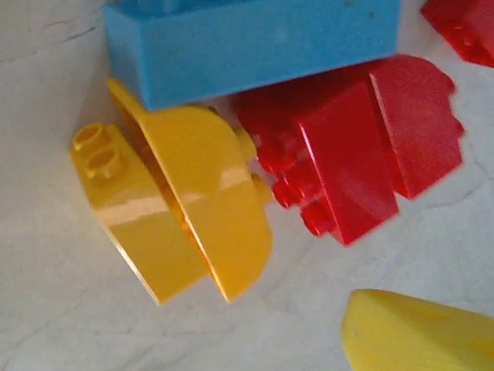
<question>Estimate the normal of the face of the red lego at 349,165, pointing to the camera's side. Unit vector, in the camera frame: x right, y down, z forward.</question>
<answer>x=0.48, y=0.46, z=-0.75</answer>
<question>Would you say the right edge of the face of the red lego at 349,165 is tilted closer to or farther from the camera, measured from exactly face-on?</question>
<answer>farther</answer>
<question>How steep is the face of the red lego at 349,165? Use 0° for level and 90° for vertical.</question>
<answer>1 degree</answer>
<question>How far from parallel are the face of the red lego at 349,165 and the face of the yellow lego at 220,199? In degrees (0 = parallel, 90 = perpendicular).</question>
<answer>0 degrees</answer>
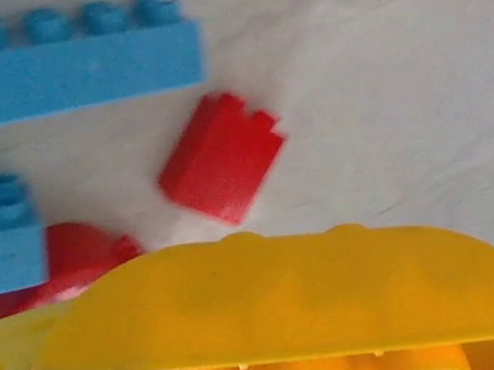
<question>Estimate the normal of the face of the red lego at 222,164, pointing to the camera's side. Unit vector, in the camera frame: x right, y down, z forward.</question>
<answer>x=0.43, y=0.37, z=-0.82</answer>
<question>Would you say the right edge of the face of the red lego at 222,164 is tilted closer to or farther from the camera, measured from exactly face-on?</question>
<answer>farther</answer>
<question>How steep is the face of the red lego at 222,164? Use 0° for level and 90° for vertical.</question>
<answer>1 degree</answer>
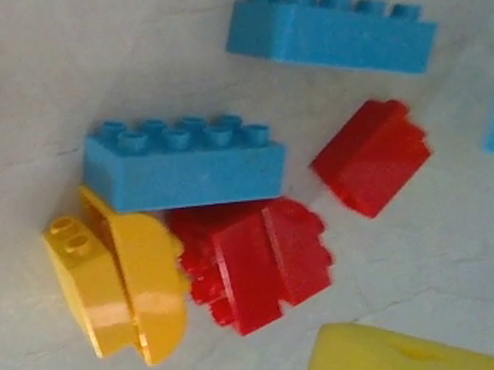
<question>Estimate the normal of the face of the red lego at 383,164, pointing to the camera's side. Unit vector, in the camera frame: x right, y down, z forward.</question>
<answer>x=0.56, y=0.30, z=-0.77</answer>
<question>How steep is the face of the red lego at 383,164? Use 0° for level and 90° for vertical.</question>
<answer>1 degree</answer>
